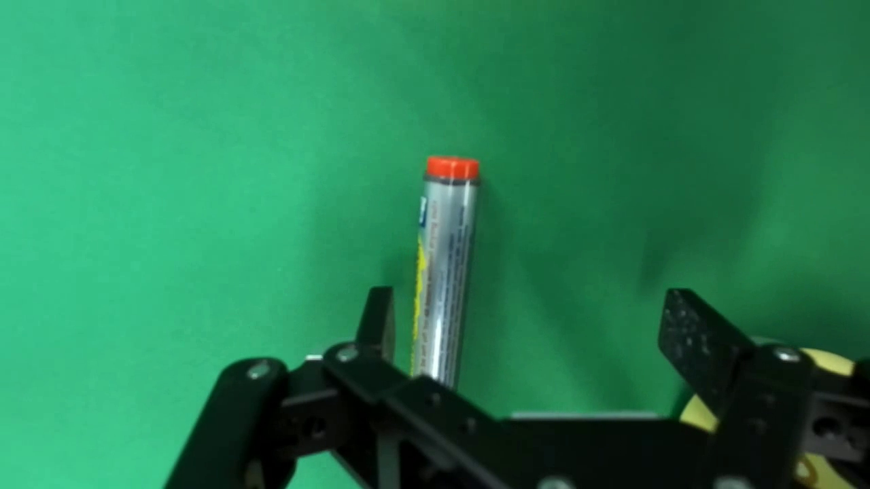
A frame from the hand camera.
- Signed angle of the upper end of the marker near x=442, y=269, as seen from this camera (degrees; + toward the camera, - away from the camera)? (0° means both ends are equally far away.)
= 18
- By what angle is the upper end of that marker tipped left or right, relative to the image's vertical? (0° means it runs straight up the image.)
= right by 5°
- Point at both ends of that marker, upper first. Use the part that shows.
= x=453, y=156 and x=431, y=385
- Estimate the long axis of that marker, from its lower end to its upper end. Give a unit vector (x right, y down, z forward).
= x=0.09, y=-0.96, z=-0.25
